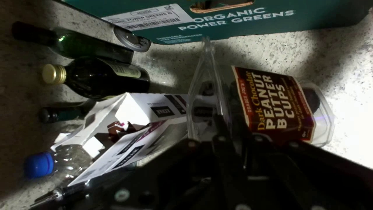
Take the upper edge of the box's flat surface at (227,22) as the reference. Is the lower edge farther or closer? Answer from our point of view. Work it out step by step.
Normal (right, down, forward): [0.00, 1.00, 0.05]
Result: farther

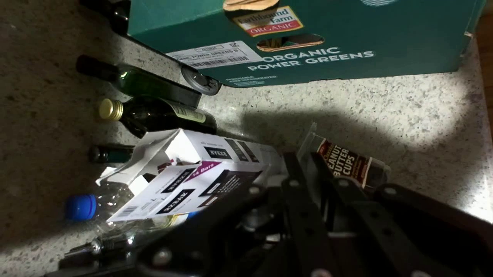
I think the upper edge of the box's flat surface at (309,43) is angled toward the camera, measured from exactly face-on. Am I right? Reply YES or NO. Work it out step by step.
Normal (right, down, forward): [-0.07, 0.99, -0.08]
Result: YES

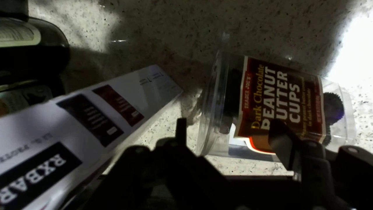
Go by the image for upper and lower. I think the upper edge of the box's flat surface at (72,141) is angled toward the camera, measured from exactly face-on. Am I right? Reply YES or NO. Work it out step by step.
Normal (right, down, forward): [0.61, -0.67, -0.42]
Result: NO

